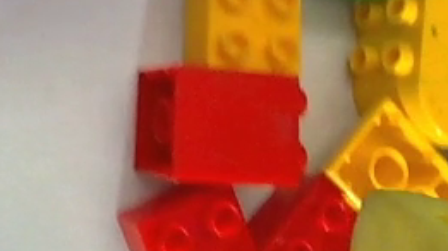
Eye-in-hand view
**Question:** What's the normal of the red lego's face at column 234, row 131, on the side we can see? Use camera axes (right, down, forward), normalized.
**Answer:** x=0.45, y=0.01, z=-0.90

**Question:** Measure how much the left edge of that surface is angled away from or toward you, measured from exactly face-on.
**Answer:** toward by 27°

